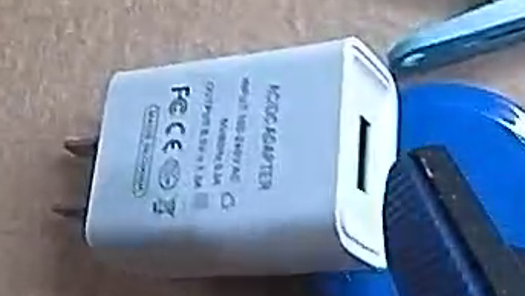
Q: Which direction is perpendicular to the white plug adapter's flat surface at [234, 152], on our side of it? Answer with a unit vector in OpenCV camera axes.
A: [-0.44, -0.35, -0.83]
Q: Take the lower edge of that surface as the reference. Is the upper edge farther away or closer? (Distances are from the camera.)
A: farther away
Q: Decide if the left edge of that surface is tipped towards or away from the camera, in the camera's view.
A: away
